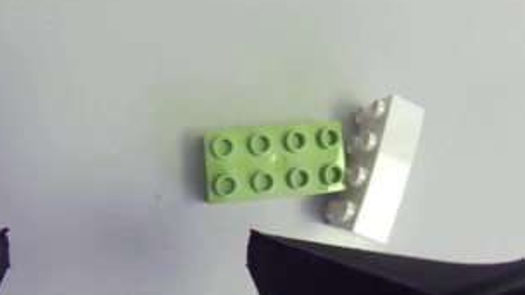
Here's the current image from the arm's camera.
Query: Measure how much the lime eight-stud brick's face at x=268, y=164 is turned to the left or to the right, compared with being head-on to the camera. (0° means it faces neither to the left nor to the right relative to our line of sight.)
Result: Right by 12°.
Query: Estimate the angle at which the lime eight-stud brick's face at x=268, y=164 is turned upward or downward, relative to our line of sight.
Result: Up by 5°.
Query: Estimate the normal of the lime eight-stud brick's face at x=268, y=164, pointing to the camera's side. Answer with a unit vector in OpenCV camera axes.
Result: x=0.20, y=-0.12, z=-0.97
